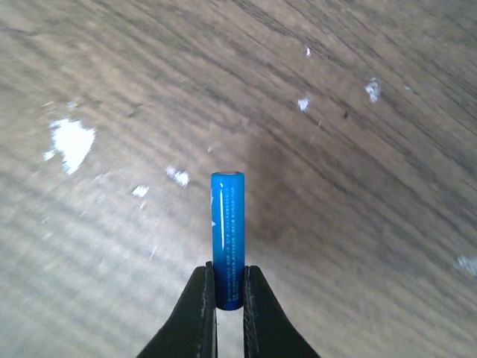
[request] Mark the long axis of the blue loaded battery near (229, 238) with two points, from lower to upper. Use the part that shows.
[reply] (230, 309) and (228, 171)
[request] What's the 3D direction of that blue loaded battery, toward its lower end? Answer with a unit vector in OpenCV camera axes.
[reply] [0.01, 0.99, 0.13]
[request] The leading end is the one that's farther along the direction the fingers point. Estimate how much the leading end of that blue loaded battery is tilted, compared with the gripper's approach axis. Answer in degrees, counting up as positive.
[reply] 73
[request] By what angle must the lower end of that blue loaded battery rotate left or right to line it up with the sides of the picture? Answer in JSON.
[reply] {"turn": "left", "degrees": 1}
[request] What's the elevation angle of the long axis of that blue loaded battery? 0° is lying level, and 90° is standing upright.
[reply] 4°
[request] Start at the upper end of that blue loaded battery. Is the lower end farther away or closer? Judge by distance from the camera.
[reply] farther away
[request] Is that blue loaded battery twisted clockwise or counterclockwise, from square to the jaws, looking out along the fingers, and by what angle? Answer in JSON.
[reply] {"direction": "counterclockwise", "degrees": 1}
